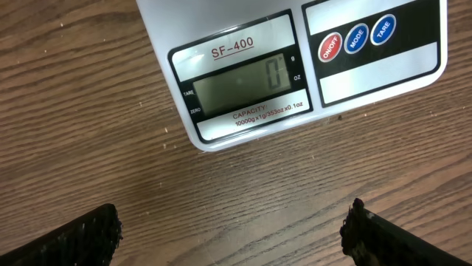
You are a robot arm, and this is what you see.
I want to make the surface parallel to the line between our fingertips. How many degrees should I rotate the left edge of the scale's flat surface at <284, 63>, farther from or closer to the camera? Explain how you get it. Normal (right, down, forward): [0.03, 0.32, -0.95]
Line between the fingertips: [1.00, 0.01, 0.00]
Result: turn it 2° farther from the camera
